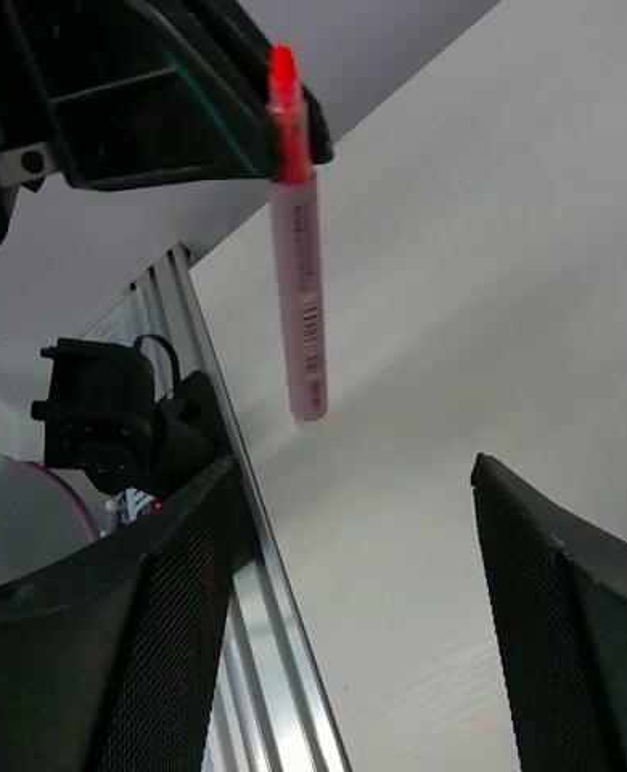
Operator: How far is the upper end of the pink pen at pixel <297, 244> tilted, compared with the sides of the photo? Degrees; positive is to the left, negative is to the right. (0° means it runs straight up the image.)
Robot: 4
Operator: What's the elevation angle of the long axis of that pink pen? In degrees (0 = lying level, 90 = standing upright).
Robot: 55 degrees
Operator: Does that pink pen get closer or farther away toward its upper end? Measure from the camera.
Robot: closer
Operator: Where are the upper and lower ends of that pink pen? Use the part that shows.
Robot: <285, 45> and <308, 421>
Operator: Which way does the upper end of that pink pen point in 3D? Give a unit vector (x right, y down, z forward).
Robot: [-0.04, -0.72, -0.69]
